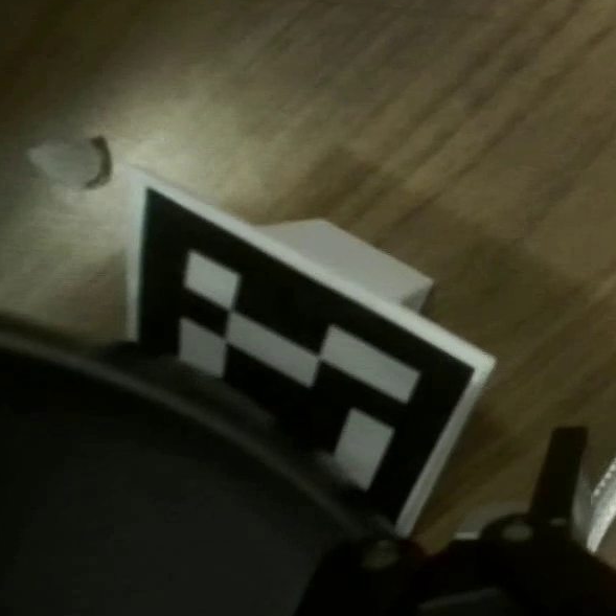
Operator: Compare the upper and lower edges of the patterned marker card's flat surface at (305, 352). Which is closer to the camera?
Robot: upper
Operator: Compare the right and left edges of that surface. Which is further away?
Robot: left
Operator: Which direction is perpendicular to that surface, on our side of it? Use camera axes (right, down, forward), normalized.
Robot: x=-0.52, y=0.54, z=-0.67
